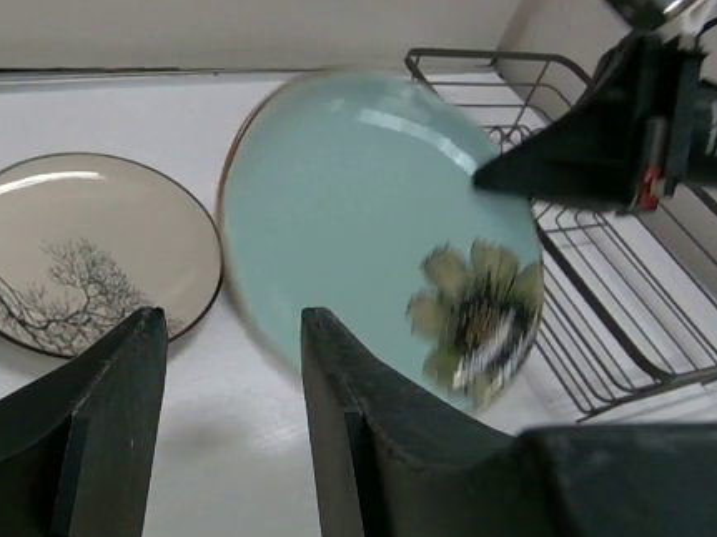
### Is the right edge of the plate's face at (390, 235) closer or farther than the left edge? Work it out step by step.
Normal (right, down, forward): (0.49, -0.27, -0.83)
Result: farther

